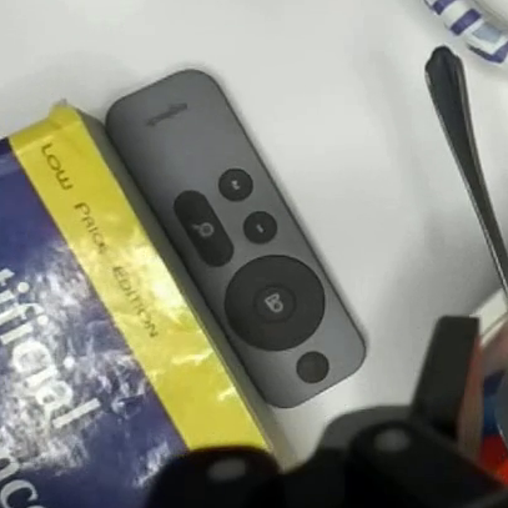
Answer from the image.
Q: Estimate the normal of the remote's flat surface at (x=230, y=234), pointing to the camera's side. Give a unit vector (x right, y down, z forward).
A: [-0.05, 0.00, -1.00]
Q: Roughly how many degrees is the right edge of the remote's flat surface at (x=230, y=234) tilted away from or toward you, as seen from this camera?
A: toward me by 4 degrees
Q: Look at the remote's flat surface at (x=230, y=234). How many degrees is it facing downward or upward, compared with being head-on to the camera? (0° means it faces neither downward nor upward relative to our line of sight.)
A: upward by 1 degree
